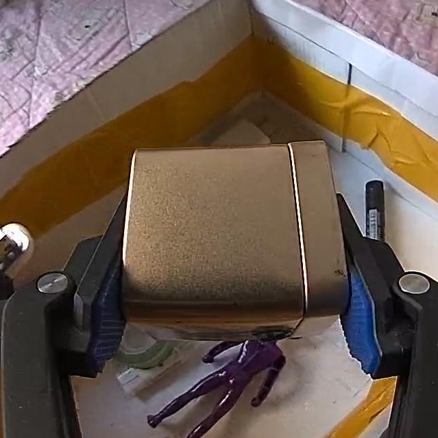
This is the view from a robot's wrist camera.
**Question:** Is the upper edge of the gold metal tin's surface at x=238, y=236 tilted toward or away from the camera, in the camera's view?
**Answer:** away

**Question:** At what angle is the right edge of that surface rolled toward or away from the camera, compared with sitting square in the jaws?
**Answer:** 2 deg toward

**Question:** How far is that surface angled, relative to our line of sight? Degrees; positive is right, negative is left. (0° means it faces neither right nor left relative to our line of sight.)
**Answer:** -1

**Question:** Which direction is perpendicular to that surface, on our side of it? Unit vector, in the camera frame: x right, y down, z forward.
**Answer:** x=-0.06, y=-0.34, z=-0.94

